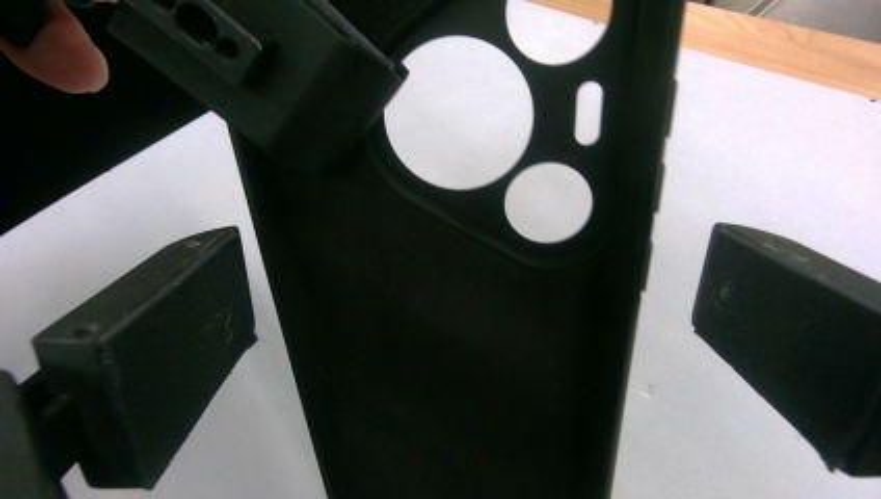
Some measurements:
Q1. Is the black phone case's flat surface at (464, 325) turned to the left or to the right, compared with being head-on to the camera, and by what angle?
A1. 7° left

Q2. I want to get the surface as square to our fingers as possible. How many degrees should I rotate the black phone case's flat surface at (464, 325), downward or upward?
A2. turn it 7° up

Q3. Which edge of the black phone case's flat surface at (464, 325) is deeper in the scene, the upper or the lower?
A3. lower

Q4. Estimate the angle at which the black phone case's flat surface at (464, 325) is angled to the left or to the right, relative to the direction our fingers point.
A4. 9° left

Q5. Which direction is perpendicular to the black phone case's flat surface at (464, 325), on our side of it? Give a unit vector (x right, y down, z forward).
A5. [-0.15, 0.41, -0.90]

